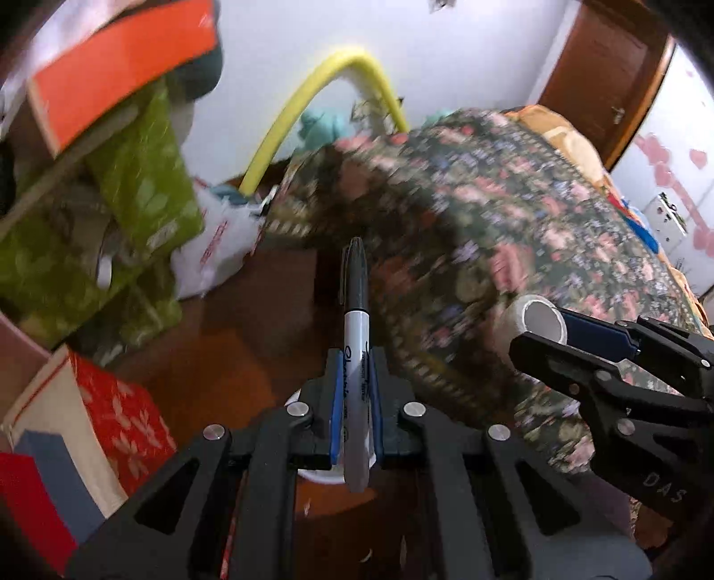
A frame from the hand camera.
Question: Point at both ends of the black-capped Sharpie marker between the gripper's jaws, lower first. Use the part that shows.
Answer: (x=359, y=492) and (x=354, y=238)

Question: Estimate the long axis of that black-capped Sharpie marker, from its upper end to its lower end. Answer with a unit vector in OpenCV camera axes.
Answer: [0.02, 0.88, -0.47]

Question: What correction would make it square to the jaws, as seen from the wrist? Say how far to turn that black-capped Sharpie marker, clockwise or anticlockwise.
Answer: turn it clockwise by 1 deg

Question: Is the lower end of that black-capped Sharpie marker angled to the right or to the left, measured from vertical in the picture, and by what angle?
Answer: right by 1 deg

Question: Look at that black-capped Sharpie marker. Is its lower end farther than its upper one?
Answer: no

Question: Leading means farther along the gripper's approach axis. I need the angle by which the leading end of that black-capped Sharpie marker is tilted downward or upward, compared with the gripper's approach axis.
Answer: up by 46 deg

